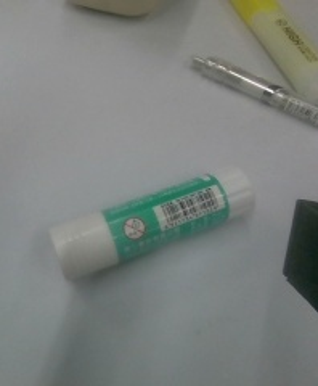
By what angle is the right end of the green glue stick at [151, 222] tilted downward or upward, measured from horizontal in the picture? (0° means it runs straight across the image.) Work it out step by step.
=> Ends: right [250, 186]; left [58, 257]
Result: 20 degrees up
